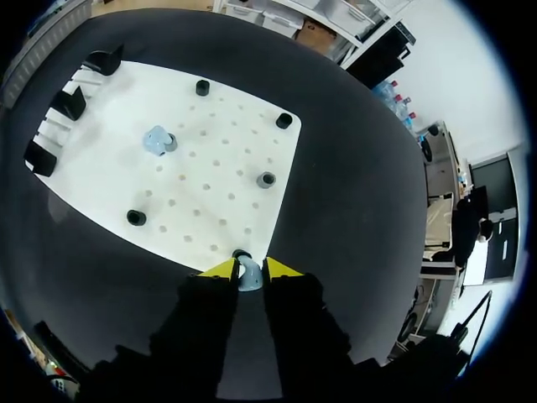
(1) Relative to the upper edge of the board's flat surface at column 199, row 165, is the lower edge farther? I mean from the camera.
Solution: no
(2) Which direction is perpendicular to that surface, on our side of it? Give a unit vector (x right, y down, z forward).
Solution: x=0.36, y=-0.11, z=-0.93
